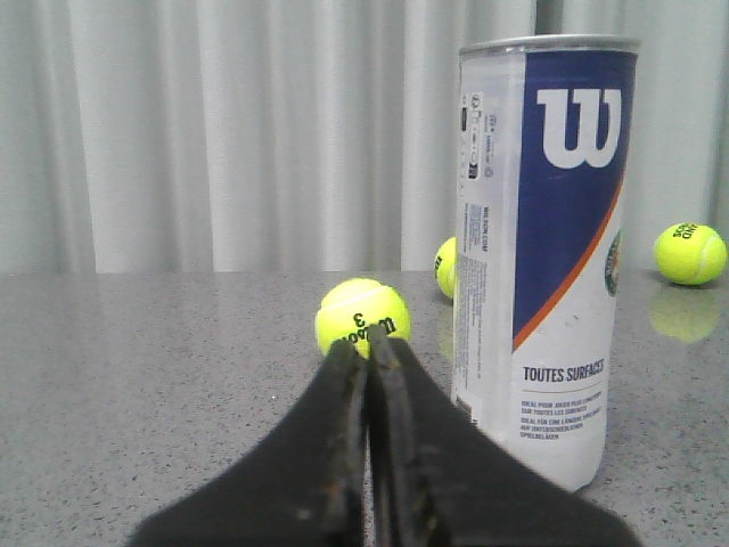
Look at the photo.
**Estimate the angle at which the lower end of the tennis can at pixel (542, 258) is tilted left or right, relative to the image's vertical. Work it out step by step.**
Ends: lower (526, 482); upper (559, 34)
Result: 4° left

